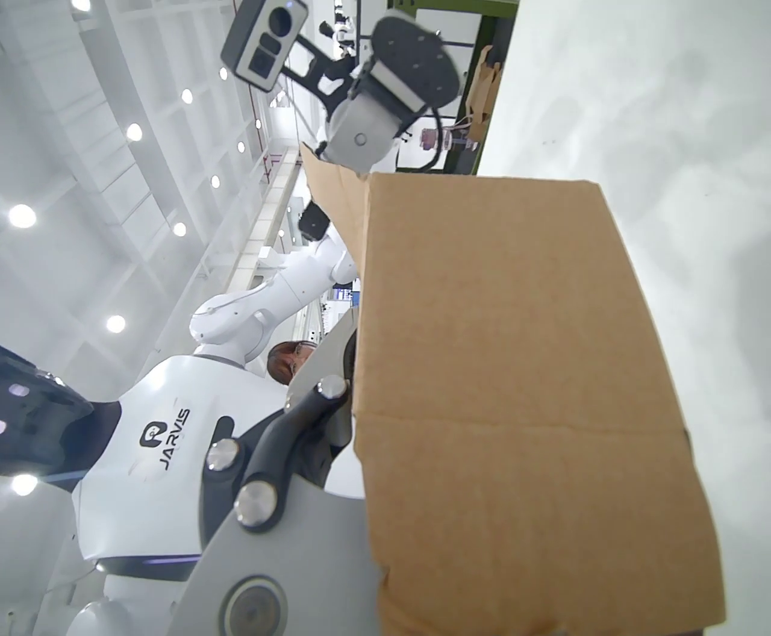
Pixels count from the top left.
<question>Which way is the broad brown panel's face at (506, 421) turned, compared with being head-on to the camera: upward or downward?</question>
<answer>Up</answer>
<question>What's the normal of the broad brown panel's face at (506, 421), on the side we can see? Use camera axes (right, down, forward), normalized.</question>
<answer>(0.02, -0.46, -0.89)</answer>
